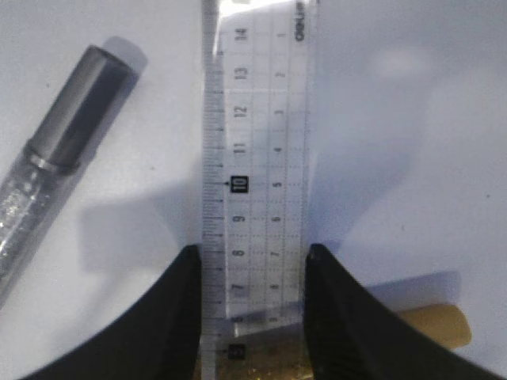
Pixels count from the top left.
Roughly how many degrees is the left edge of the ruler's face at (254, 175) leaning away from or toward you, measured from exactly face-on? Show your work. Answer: Normal (right, down, forward): x=0.05, y=0.25, z=-0.97
Result: Toward by 3 deg.
